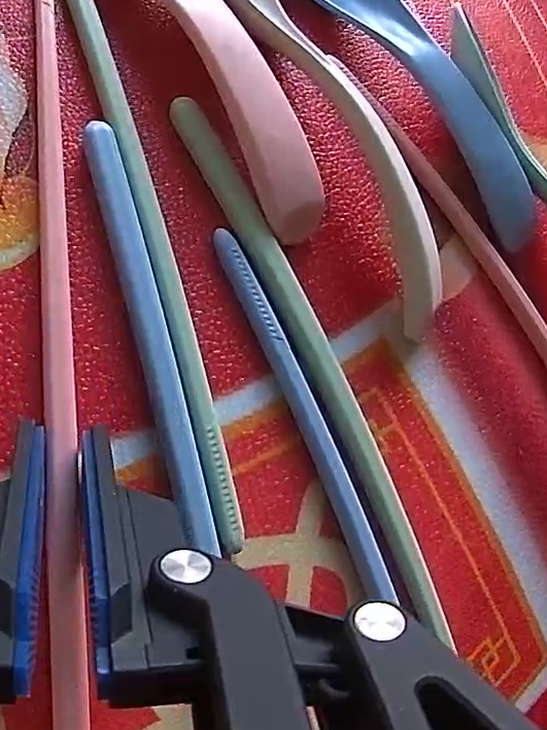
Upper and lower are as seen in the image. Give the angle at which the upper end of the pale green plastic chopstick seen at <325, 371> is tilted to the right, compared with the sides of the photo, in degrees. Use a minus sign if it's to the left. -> -26
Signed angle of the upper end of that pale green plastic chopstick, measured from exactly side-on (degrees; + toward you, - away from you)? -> 6
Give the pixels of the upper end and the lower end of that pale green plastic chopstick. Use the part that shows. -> <175, 100> and <441, 653>
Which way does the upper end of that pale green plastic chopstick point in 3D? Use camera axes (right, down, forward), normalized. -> x=-0.45, y=-0.89, z=-0.03
